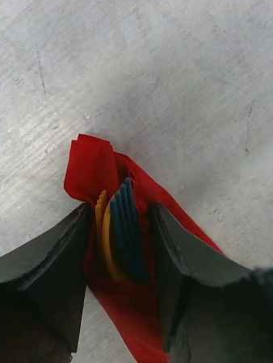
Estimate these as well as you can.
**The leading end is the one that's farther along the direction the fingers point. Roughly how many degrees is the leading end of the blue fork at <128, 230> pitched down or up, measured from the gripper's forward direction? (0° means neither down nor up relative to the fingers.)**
Up by 40 deg.

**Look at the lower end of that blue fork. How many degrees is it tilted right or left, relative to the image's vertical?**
Right by 8 deg.

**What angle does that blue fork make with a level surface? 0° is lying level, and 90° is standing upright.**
9 deg.

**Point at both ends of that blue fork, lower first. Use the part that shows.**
<136, 285> and <121, 178>

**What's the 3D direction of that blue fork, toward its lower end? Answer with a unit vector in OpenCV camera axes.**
[0.14, 0.99, 0.04]

